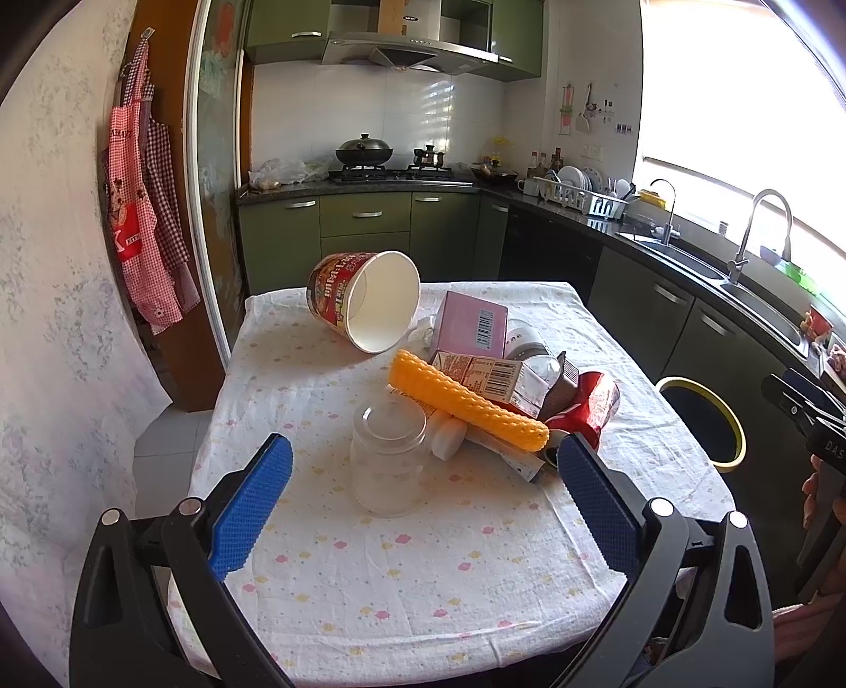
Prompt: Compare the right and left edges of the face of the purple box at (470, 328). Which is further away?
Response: Right.

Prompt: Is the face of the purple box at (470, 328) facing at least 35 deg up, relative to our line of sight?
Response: No.

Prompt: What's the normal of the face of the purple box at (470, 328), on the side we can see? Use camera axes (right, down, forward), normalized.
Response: [0.14, -0.38, -0.92]

